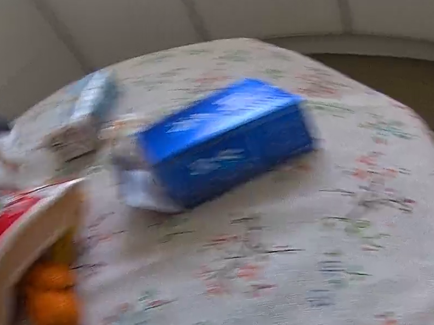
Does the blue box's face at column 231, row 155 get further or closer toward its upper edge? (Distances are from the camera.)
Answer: closer
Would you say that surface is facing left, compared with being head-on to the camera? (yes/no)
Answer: no
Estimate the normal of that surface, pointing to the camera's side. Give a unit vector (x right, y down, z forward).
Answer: x=0.33, y=0.31, z=-0.89
